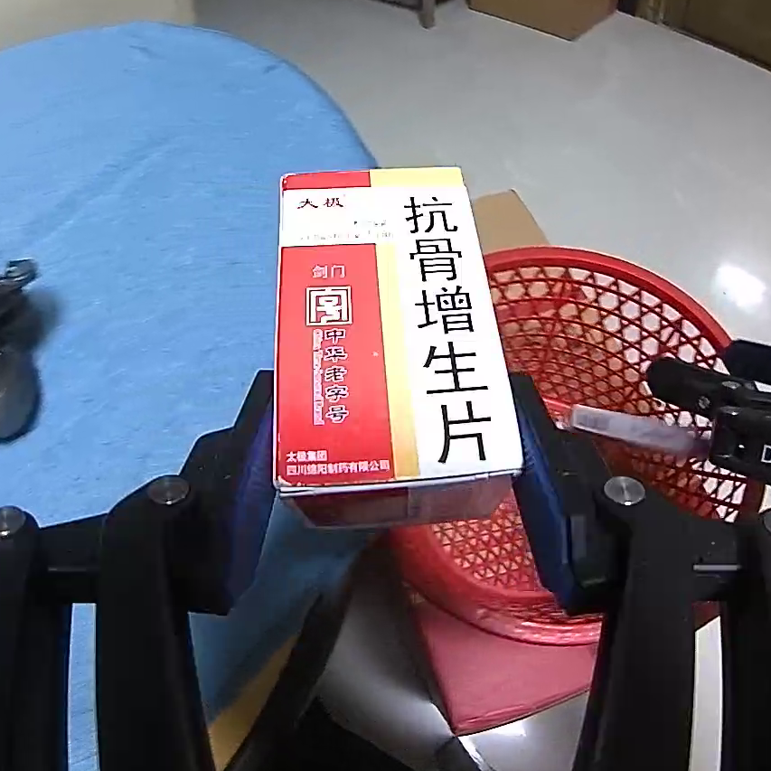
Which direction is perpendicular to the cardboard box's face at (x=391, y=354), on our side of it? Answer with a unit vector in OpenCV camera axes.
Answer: x=0.03, y=-0.45, z=-0.89
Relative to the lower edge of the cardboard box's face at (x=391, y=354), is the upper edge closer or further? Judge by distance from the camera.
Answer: further
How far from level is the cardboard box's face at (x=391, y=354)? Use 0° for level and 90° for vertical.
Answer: 6 degrees
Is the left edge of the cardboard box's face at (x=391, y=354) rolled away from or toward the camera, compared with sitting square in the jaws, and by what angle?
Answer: 1 degree toward
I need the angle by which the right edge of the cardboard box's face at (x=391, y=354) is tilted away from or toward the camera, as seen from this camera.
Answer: 2 degrees away
